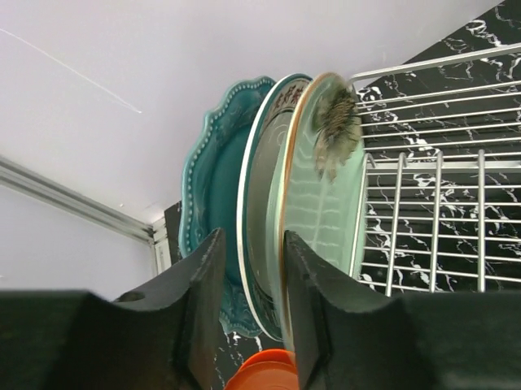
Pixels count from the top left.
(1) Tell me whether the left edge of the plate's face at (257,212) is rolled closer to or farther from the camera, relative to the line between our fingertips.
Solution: Closer.
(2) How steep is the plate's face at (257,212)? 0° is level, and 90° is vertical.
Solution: 87°.
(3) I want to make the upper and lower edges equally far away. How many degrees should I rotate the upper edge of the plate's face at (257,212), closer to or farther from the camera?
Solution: Turn it 5° farther from the camera.
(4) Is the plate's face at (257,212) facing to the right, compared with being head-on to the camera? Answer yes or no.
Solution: Yes.
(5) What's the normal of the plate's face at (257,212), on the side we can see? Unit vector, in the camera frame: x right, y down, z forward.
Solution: x=0.82, y=0.02, z=-0.57
